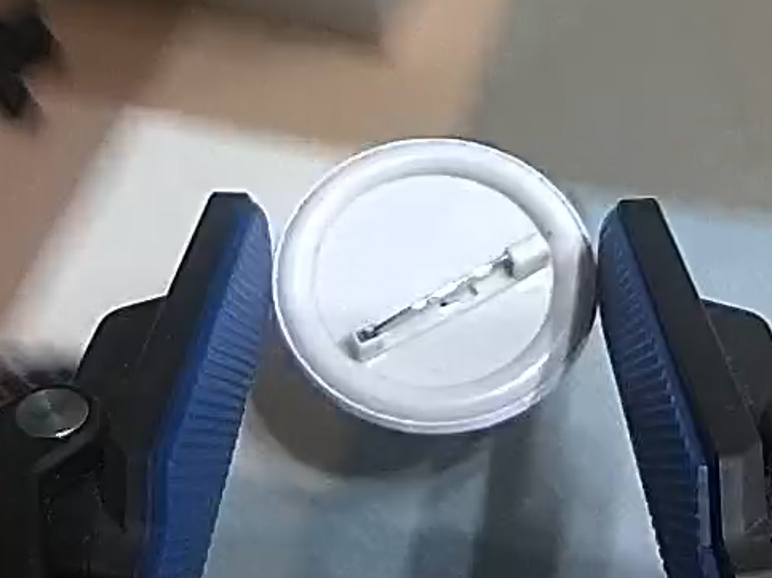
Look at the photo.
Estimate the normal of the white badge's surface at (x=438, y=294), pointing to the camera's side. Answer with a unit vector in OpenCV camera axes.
(-0.03, -0.39, -0.92)

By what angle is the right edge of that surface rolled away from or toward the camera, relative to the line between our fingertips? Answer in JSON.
{"direction": "away", "degrees": 1}

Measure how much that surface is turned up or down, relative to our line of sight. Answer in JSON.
{"direction": "up", "degrees": 22}

